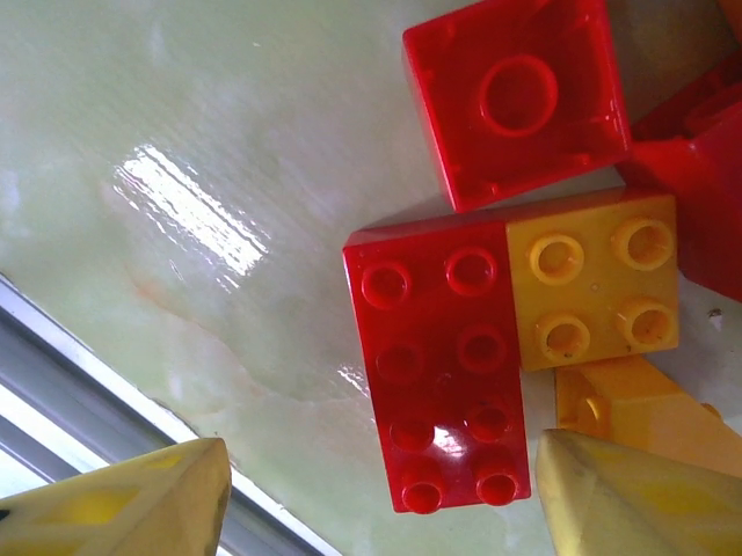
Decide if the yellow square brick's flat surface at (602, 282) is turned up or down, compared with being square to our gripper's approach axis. Up.
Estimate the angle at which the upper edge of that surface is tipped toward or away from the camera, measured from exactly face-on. 13° toward.
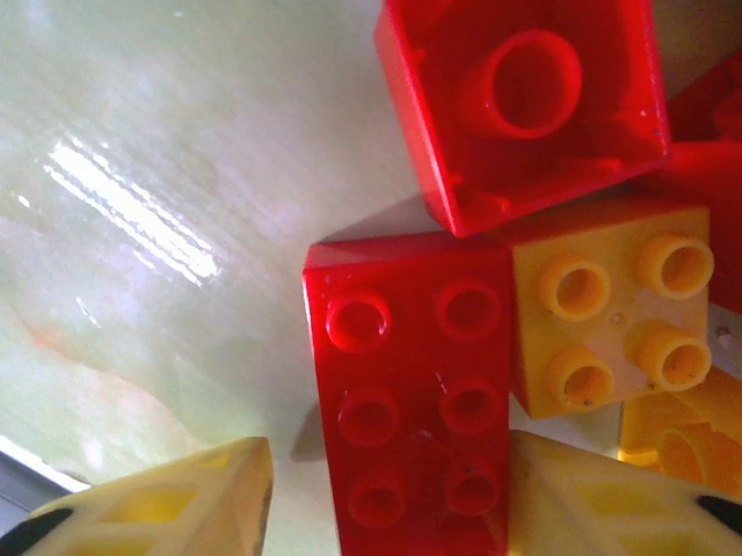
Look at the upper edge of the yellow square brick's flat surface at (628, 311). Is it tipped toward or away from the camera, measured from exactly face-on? Toward.
